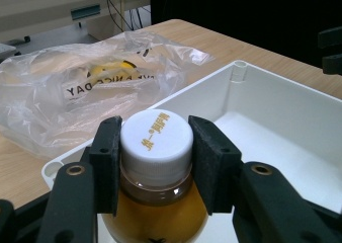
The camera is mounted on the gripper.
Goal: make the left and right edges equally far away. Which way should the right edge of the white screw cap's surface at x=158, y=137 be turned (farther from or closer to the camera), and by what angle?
Turn it 5 degrees closer to the camera.
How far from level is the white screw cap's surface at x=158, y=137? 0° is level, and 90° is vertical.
4 degrees.
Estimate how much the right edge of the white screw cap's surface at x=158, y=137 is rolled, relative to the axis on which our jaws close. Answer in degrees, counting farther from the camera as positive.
-1
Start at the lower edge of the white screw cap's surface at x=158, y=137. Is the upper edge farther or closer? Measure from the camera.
Farther.
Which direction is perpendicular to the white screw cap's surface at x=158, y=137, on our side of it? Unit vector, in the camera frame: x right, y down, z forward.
x=0.09, y=-0.78, z=-0.62
